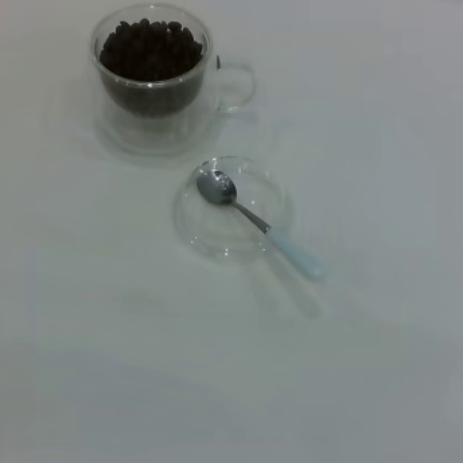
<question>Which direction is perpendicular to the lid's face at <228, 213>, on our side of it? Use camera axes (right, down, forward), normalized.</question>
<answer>[0.04, -0.60, -0.80]</answer>
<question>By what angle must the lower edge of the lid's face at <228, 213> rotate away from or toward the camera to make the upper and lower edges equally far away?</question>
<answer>Turn it 38 degrees away from the camera</answer>
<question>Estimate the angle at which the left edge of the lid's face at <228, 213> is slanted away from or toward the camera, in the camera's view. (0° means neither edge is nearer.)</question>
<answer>3 degrees toward</answer>
